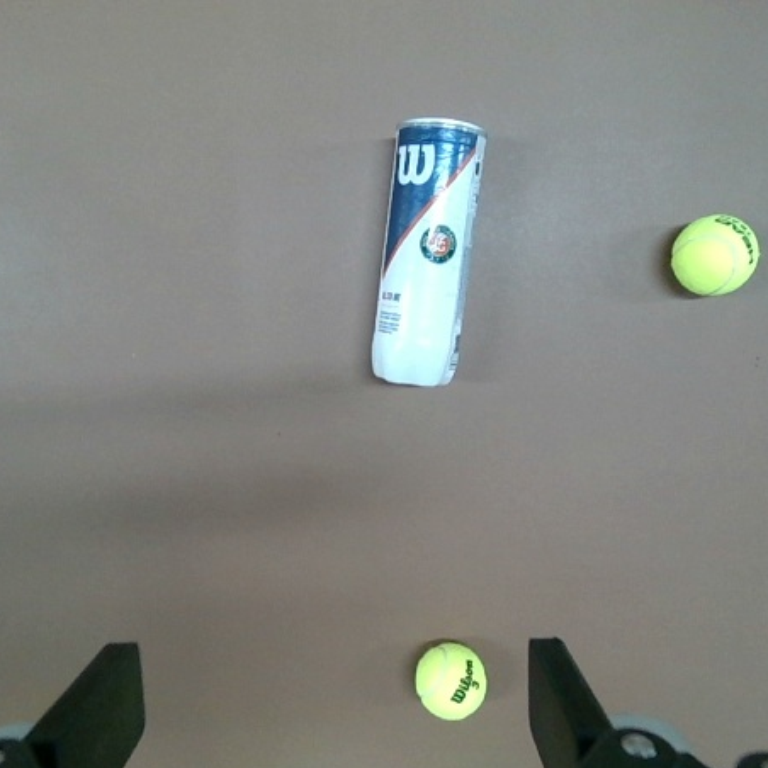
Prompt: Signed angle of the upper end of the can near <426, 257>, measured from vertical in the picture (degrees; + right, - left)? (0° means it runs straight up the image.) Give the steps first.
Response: Ends: upper <436, 118>; lower <417, 385>
Result: 4

